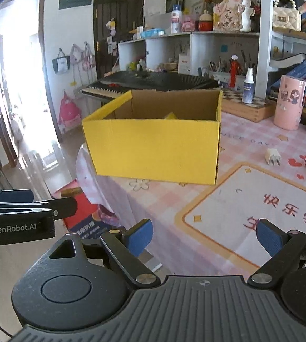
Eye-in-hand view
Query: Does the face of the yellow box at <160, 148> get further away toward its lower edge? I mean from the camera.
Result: yes
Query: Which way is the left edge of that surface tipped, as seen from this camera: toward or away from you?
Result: away
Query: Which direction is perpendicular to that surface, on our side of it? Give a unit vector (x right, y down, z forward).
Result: (-0.29, 0.60, -0.74)
